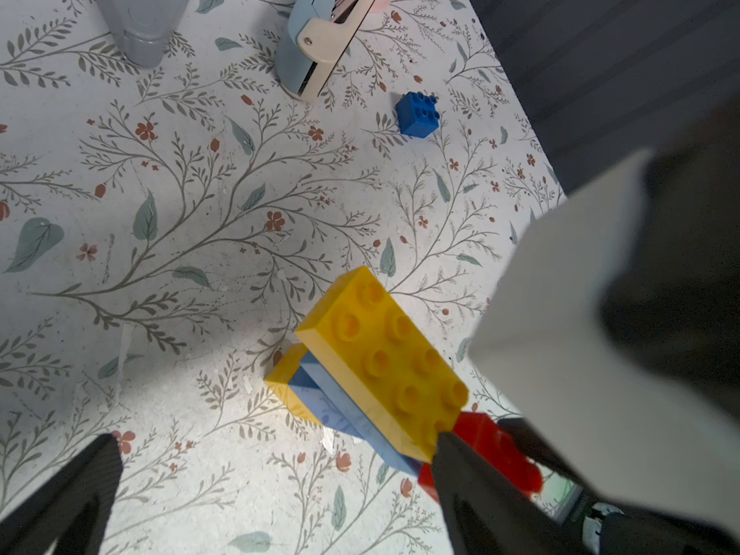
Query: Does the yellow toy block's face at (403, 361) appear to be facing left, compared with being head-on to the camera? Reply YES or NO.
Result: NO
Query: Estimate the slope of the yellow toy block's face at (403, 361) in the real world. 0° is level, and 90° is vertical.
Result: 6 degrees.
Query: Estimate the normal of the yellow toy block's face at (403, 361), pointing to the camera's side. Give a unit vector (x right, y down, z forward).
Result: [0.54, -0.20, -0.82]
